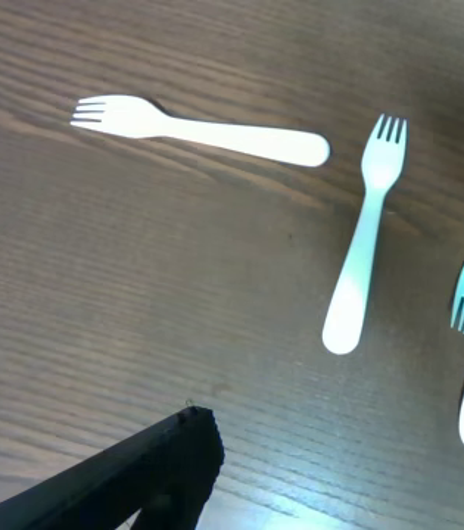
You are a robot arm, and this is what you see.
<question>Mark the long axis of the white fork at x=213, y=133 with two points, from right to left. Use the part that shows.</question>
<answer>x=328, y=154 and x=71, y=107</answer>
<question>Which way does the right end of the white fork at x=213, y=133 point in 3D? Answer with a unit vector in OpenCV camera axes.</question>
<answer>x=0.94, y=0.17, z=-0.30</answer>
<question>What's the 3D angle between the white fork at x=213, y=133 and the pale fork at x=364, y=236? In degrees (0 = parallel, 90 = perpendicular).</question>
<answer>87 deg</answer>
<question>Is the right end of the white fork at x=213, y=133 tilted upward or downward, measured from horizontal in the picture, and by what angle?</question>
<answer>10 deg downward</answer>
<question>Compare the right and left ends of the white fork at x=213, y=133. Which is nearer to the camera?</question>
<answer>the right end</answer>
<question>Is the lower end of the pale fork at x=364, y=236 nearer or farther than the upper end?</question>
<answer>nearer</answer>
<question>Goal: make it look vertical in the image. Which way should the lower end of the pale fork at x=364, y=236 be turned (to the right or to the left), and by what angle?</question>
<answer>turn it 14 deg to the right</answer>
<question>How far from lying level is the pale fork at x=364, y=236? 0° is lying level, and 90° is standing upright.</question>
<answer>2 deg</answer>
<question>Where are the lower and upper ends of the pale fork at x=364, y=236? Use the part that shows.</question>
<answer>x=336, y=354 and x=393, y=116</answer>
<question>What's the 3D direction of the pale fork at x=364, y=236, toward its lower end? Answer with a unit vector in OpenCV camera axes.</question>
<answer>x=-0.26, y=0.96, z=-0.09</answer>
